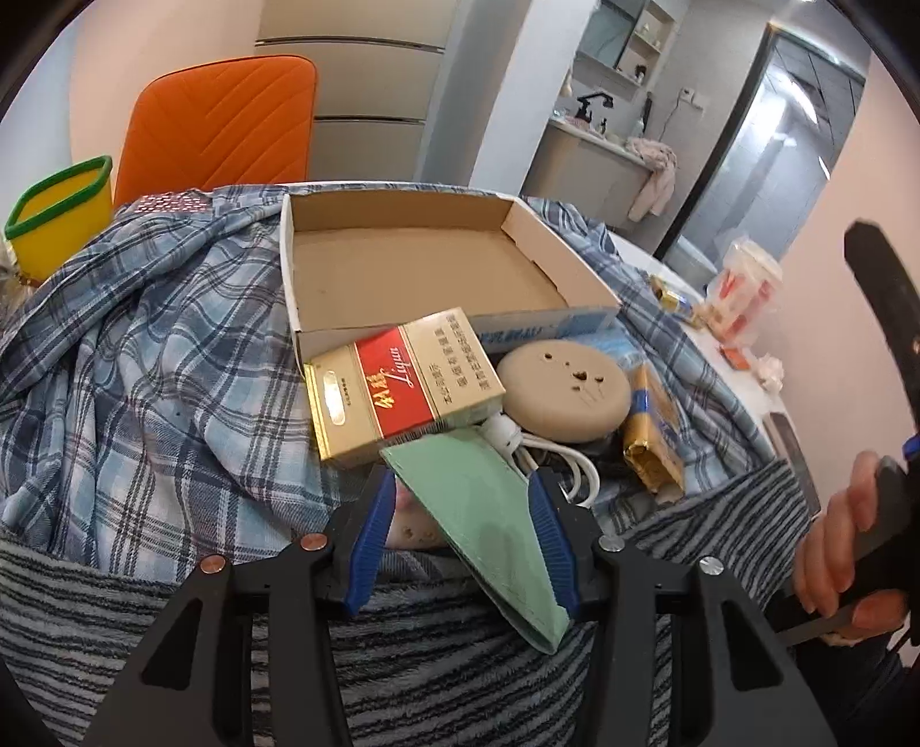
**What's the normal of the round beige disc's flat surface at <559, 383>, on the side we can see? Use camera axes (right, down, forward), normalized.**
x=0.03, y=-0.76, z=-0.65

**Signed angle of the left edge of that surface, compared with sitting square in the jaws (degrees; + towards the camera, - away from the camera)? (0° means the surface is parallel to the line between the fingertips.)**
1

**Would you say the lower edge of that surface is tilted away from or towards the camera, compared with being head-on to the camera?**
Towards.

